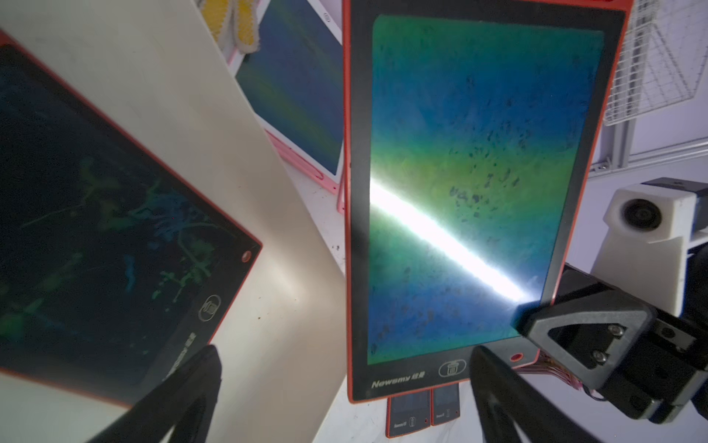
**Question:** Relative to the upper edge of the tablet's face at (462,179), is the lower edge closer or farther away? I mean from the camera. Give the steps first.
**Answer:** Normal (right, down, forward): x=0.22, y=0.32, z=-0.92
Result: Farther away.

